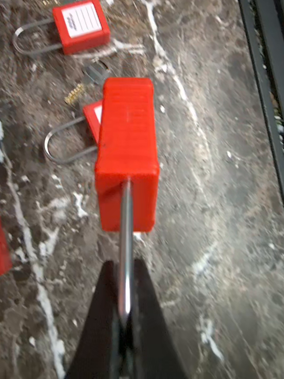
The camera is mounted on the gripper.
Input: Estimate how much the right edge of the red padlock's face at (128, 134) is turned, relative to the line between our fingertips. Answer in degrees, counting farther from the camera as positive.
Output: -1
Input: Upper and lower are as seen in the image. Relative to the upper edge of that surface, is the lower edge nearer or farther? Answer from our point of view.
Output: Nearer
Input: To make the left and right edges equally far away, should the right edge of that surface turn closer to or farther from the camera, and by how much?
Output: 0°
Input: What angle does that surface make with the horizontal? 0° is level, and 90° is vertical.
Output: 31°
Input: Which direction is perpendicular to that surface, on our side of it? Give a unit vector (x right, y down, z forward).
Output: x=0.04, y=-0.55, z=-0.83
